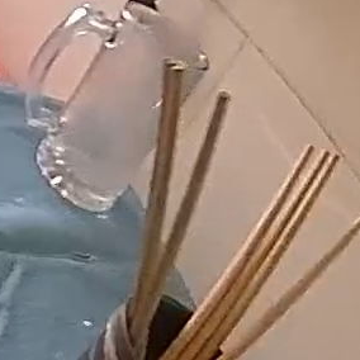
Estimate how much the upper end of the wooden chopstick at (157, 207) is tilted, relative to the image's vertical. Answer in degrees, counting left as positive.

-8

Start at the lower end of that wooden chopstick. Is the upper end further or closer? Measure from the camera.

Closer.

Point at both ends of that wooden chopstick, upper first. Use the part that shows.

(172, 62) and (131, 349)

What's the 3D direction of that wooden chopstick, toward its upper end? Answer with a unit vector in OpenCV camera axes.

x=0.15, y=-0.91, z=-0.39

